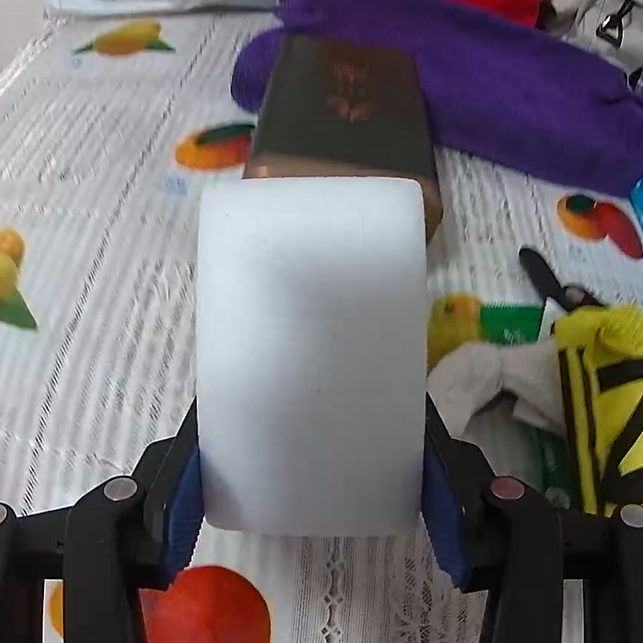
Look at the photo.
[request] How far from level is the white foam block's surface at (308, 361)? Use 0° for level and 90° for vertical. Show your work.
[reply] Normal (right, down, forward): (-0.01, -0.04, -1.00)
Up: (0.15, -0.46, -0.87)
Result: 27 degrees
